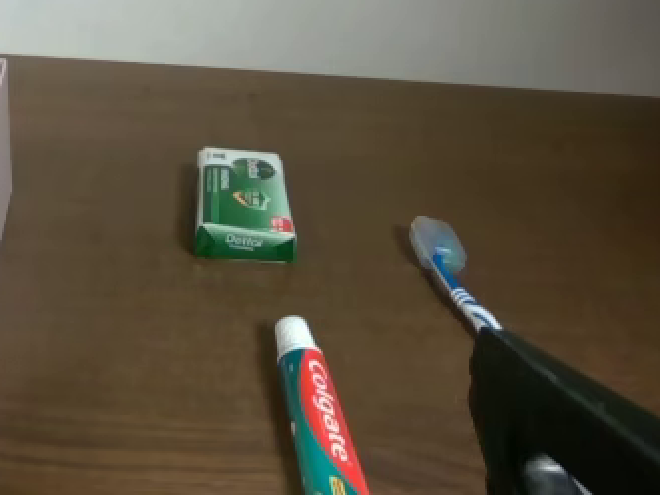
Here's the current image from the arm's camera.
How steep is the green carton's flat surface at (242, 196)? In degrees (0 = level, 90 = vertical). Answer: 3 degrees
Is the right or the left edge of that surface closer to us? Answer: left
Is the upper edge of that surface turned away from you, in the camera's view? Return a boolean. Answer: true
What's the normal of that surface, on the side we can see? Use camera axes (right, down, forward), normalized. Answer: [0.21, -0.75, -0.63]
